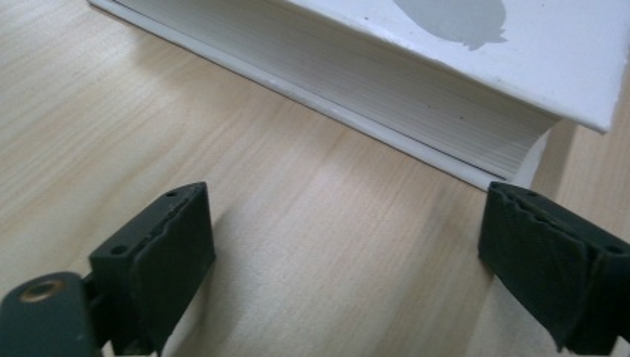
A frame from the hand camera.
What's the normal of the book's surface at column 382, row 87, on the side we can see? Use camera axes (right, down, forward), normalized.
(-0.48, 0.75, -0.45)
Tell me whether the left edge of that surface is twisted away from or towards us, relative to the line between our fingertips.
Away.
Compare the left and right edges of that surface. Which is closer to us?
Right.
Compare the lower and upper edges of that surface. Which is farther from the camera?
Lower.
